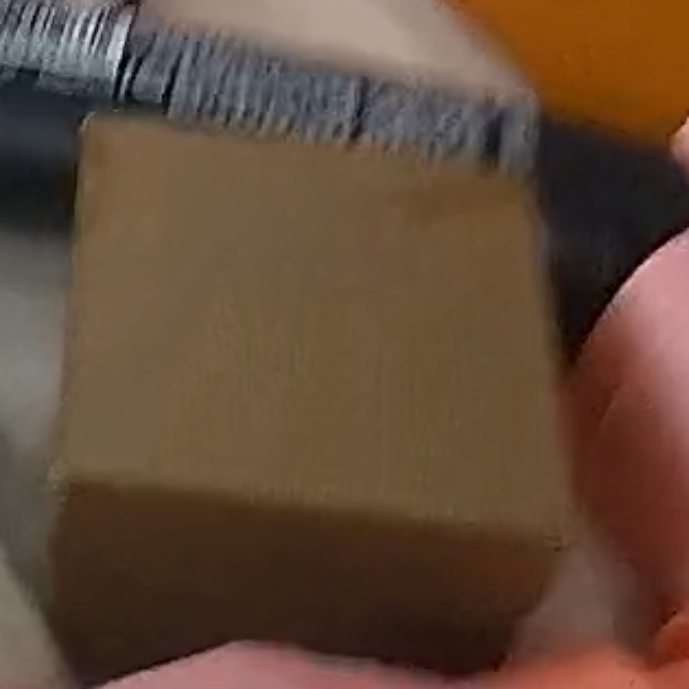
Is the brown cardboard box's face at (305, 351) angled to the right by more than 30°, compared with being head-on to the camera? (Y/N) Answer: N
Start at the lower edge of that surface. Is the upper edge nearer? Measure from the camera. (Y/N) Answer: N
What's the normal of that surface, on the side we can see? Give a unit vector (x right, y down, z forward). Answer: [0.21, -0.62, -0.76]
